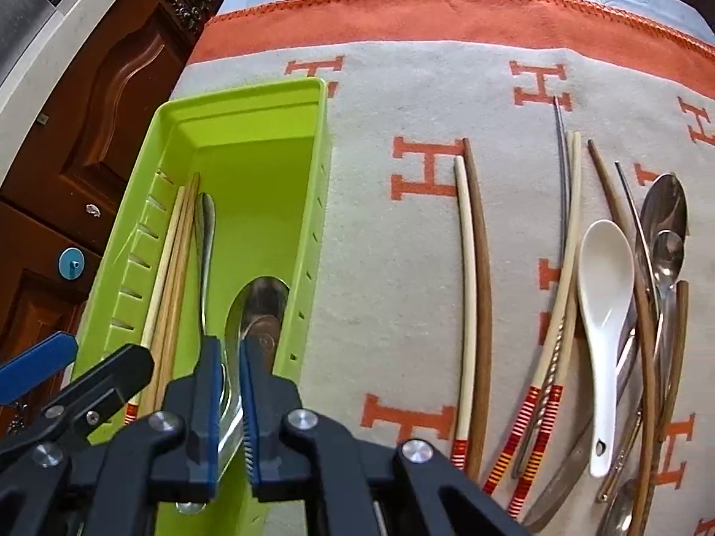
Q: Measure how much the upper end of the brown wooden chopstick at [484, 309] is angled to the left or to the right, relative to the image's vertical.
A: 1 degree left.
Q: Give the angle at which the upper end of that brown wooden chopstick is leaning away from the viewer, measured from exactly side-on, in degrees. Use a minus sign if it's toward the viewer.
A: 15
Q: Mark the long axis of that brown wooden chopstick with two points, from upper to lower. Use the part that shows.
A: [464, 138] and [469, 481]
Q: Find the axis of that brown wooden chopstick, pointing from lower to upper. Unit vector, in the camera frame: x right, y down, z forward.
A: (0.04, -0.94, 0.33)
